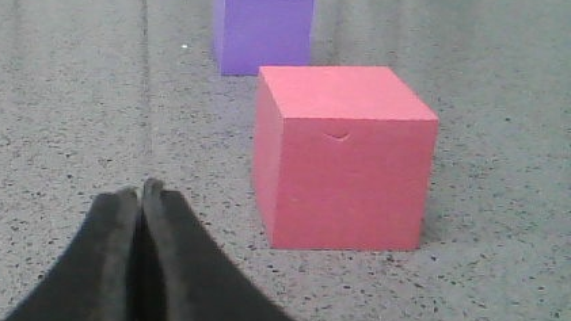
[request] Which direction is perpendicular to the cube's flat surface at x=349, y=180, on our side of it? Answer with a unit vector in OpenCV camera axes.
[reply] (0.15, 0.47, -0.87)
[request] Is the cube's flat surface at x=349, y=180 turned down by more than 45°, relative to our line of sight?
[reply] No.
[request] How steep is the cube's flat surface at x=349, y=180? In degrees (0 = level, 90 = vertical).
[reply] 90°.
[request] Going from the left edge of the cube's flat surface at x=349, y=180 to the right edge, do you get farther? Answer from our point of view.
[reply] Yes.
